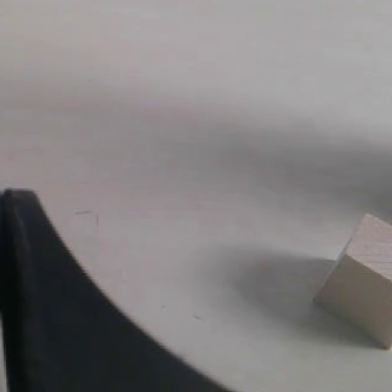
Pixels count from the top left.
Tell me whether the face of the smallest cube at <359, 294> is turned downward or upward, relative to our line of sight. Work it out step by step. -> Normal (right, down, forward): x=-0.51, y=0.57, z=-0.65
Result: Downward
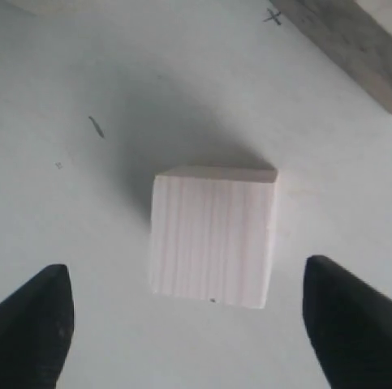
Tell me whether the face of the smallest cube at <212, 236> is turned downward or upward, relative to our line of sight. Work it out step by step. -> Normal (right, down, forward): x=-0.21, y=0.10, z=-0.97
Result: Downward
